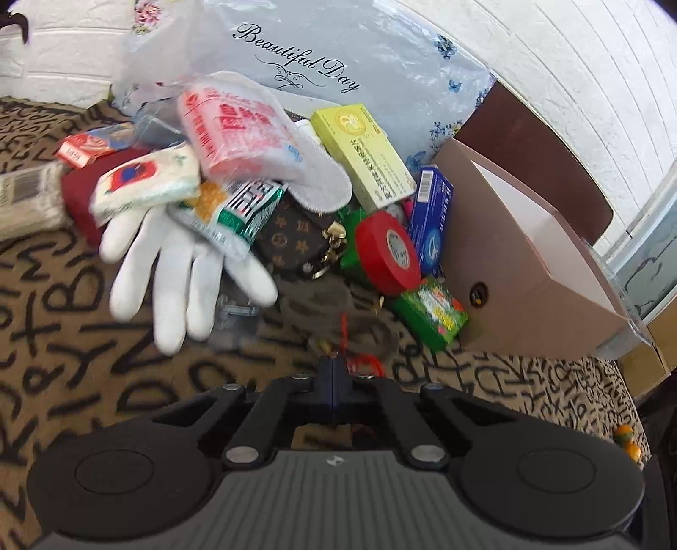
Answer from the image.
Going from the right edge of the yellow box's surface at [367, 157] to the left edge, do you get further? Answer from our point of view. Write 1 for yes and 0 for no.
0
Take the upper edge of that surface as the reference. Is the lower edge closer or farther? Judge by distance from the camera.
closer
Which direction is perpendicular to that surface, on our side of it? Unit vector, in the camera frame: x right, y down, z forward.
(0.42, -0.24, -0.88)
